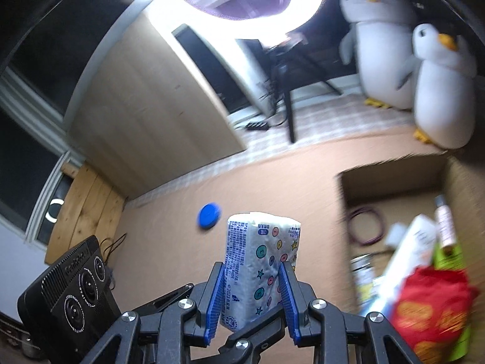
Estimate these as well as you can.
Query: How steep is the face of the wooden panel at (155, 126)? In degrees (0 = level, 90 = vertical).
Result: 80 degrees
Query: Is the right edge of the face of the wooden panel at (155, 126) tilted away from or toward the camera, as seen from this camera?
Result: toward the camera
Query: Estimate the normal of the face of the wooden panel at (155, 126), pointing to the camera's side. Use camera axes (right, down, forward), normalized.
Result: (-0.21, 0.69, -0.70)
